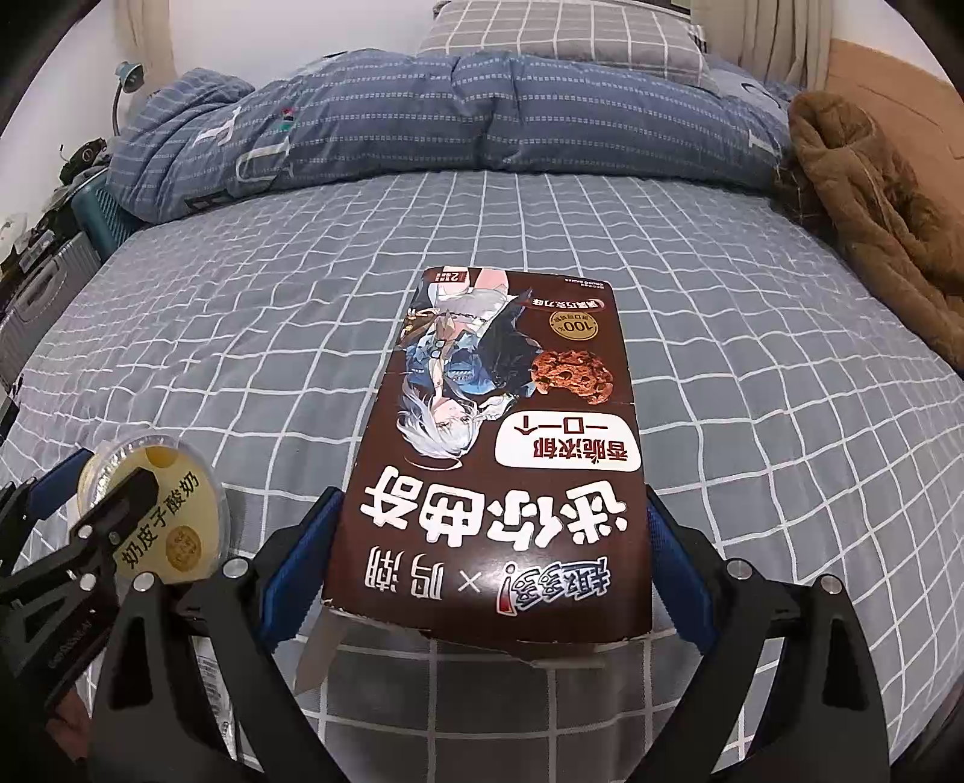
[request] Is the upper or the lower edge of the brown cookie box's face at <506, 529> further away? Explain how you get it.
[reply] Normal (right, down, forward): x=-0.05, y=-0.61, z=-0.79
Result: Upper
